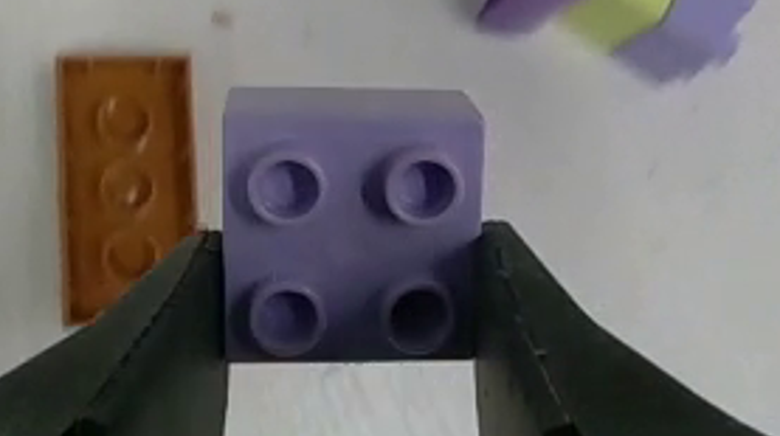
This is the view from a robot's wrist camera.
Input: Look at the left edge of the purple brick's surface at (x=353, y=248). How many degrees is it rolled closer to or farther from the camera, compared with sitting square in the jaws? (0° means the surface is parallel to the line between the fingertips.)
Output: 9° closer
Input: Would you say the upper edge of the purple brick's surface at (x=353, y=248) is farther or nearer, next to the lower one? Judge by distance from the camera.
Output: nearer
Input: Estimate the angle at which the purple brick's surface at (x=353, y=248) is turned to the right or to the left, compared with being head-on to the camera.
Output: 6° right
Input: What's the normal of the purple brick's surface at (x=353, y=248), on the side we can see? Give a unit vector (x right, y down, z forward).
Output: (0.14, 0.17, -0.98)
